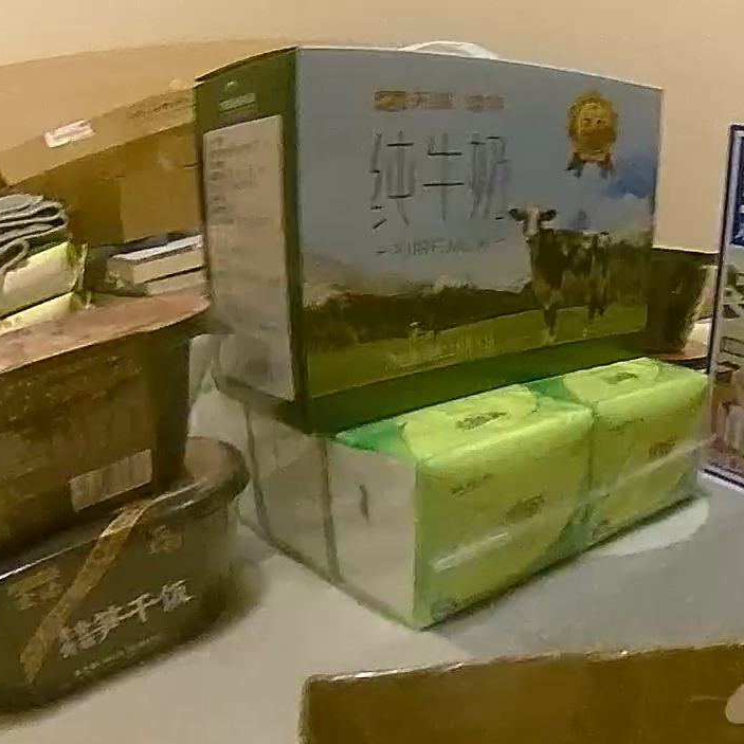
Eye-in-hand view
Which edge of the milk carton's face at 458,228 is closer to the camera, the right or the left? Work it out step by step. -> Normal (right, down, forward): x=0.56, y=0.19, z=-0.81
Result: Left.
